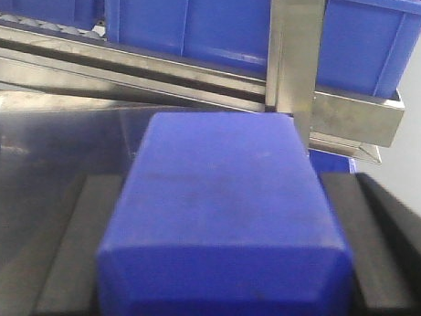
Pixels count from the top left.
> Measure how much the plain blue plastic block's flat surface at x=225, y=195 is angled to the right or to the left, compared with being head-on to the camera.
To the left by 1 degree
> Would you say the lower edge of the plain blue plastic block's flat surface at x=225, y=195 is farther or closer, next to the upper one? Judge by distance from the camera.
Closer
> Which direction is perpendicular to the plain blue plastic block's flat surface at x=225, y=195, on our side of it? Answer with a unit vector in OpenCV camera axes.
(-0.02, -0.86, -0.51)
